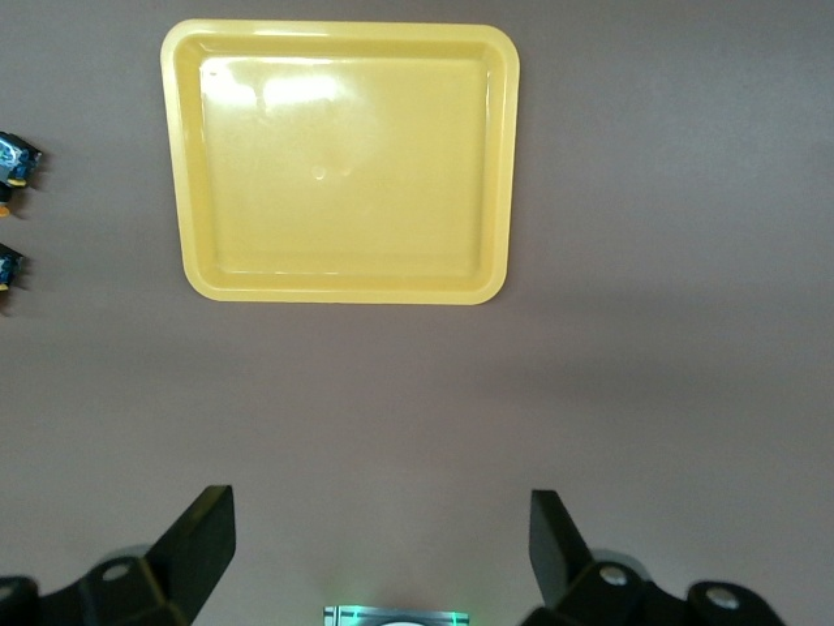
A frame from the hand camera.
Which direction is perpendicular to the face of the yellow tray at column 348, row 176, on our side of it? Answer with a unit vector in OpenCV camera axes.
(0.00, 0.27, -0.96)
